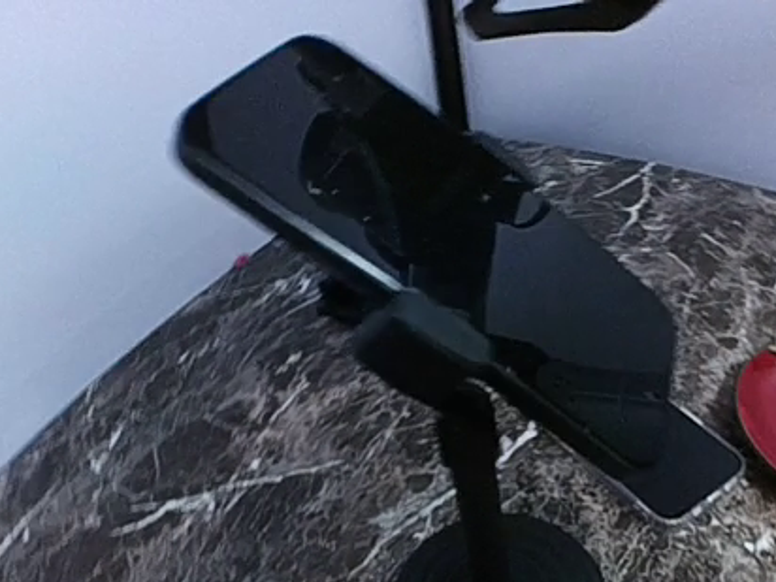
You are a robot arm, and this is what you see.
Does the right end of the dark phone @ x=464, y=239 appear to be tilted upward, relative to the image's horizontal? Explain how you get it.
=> Ends: right x=690, y=437; left x=224, y=59
Result: no
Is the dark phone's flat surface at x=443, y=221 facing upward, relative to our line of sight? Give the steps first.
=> Normal (right, down, forward): (0.44, -0.55, -0.71)
Result: yes
